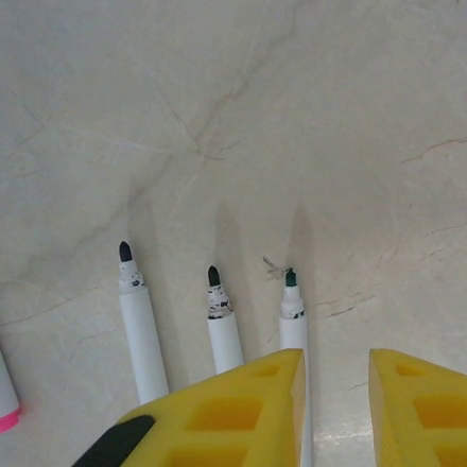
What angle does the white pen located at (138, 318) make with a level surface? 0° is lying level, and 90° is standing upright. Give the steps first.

Ends: upper (122, 241); lower (155, 399)
Axis, lower to upper (right, down, forward): (-0.18, -0.98, -0.10)
Up: (-0.26, 0.15, -0.95)
Result: 1 degree

